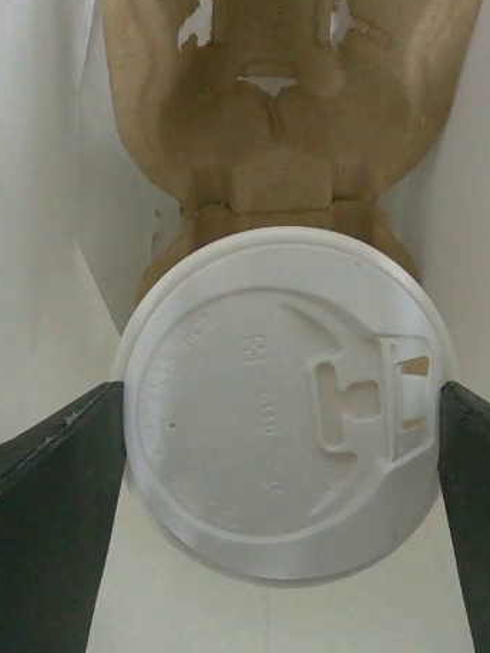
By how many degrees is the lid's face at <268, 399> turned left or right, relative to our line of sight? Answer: 1° left
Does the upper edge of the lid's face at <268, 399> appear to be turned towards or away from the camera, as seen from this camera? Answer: Towards
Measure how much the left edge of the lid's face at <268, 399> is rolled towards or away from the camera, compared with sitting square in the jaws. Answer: 1° towards
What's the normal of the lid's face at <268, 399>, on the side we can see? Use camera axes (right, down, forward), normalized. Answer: [-0.05, 0.13, -0.99]
